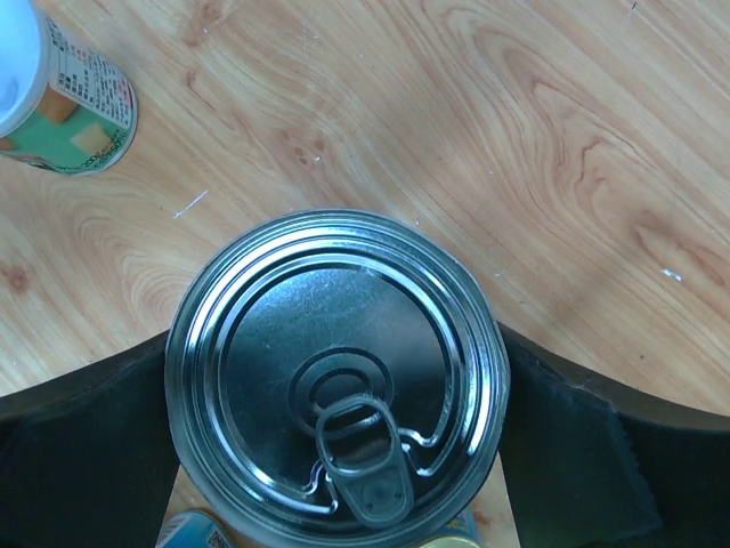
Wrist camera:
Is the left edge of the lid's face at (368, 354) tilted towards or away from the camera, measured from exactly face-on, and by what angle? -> 2 deg away from the camera
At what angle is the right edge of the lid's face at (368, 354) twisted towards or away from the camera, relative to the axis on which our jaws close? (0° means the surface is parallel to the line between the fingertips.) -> 3 deg towards the camera
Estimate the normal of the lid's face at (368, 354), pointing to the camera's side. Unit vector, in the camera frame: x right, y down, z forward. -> [-0.04, -0.05, -1.00]
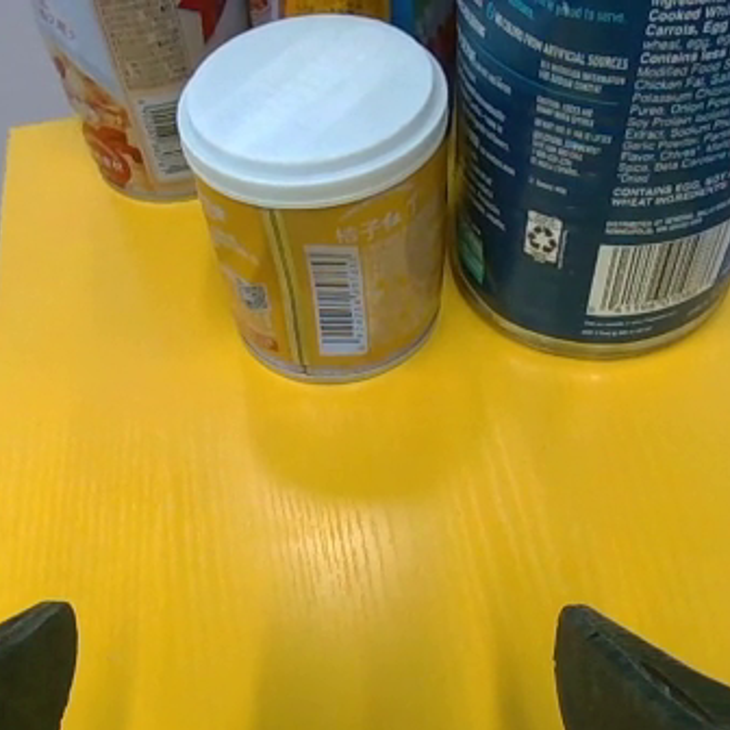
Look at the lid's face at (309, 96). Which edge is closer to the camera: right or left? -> the right edge
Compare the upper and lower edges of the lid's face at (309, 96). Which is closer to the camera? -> the lower edge
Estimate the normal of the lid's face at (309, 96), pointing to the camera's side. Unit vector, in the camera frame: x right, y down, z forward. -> [-0.08, -0.63, -0.77]
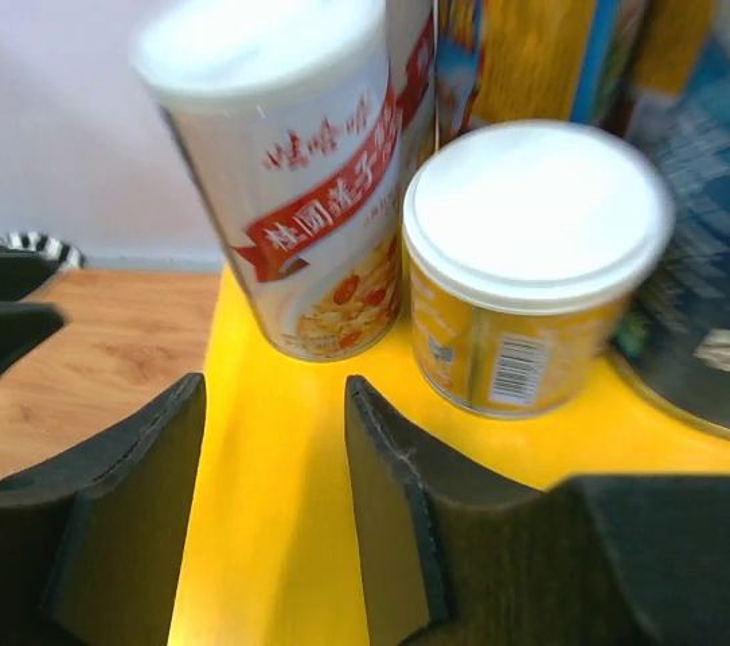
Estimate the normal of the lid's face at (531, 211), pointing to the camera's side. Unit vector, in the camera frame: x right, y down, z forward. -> [-0.10, -0.55, -0.83]
